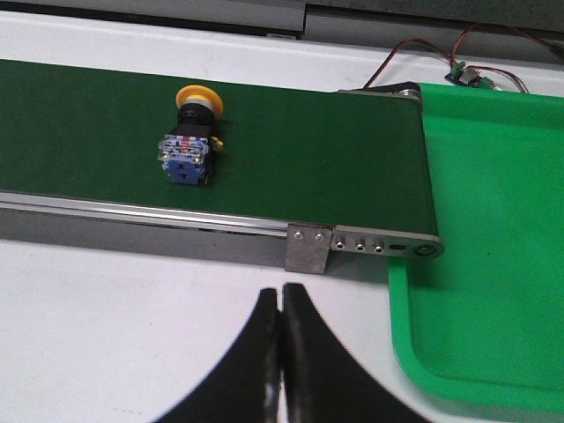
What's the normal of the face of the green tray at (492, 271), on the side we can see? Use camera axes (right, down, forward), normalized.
[-0.02, -0.54, -0.84]

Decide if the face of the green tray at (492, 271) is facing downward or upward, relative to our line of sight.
Upward

